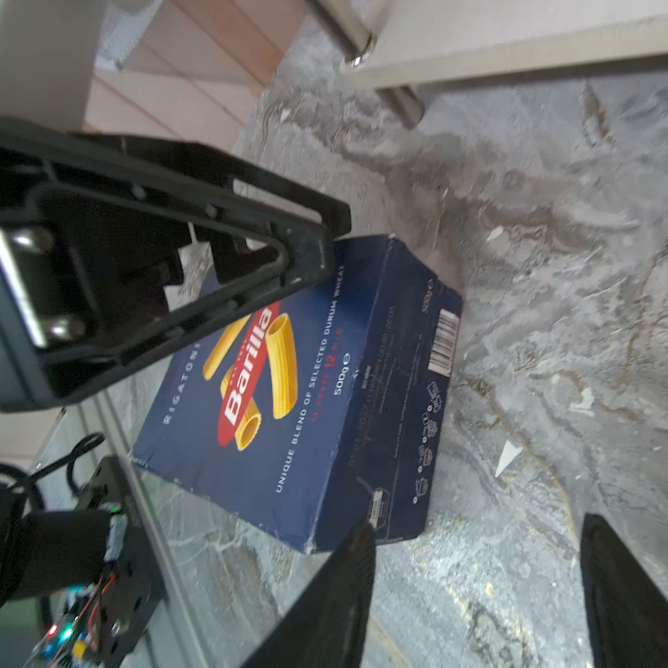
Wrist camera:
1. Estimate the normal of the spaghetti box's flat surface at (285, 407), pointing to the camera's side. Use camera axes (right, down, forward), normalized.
(-0.69, -0.31, -0.65)
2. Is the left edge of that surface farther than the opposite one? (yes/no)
Yes.
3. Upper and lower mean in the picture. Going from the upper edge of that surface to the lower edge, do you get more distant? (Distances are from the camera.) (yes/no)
No.
